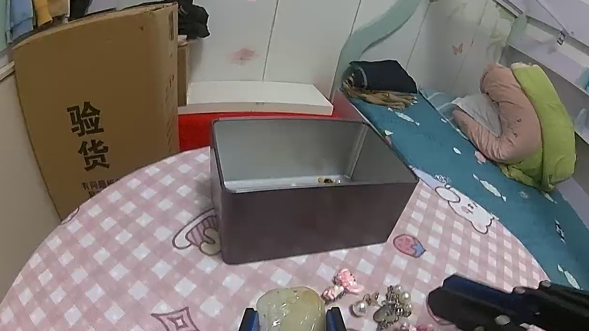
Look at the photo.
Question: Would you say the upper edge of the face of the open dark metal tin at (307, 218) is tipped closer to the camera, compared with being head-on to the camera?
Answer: yes

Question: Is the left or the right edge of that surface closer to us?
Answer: the left edge

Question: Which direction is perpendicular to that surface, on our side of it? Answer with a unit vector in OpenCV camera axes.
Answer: [0.29, 0.58, -0.76]

